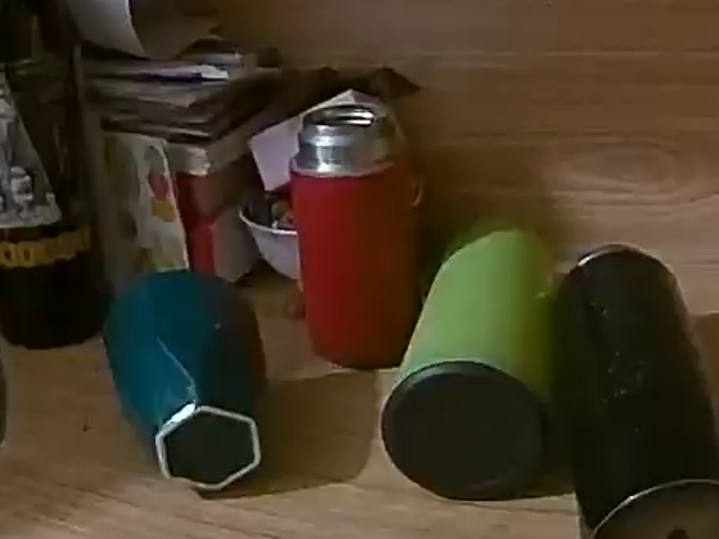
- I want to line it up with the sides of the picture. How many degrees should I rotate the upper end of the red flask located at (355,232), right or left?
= turn it right by 4°
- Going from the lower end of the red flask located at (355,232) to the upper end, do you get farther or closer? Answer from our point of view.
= closer
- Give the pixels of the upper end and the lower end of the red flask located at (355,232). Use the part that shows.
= (347,95) and (364,369)
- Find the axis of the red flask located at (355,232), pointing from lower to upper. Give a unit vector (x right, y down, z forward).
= [-0.06, -0.94, -0.33]
